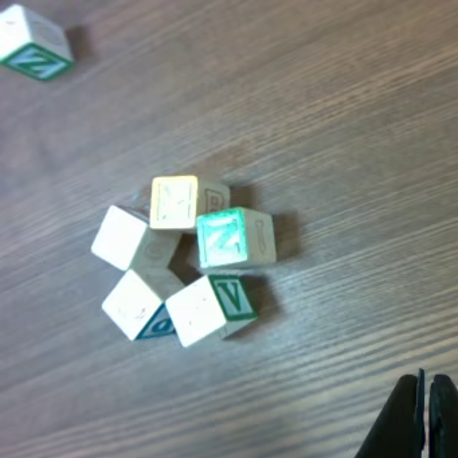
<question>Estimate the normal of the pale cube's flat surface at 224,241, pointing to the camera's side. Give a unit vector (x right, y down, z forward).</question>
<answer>x=-0.57, y=-0.11, z=-0.81</answer>
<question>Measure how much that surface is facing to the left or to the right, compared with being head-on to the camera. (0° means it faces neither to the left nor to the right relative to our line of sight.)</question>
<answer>to the left by 35 deg</answer>
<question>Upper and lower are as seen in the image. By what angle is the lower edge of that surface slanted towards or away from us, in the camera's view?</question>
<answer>towards us by 6 deg</answer>
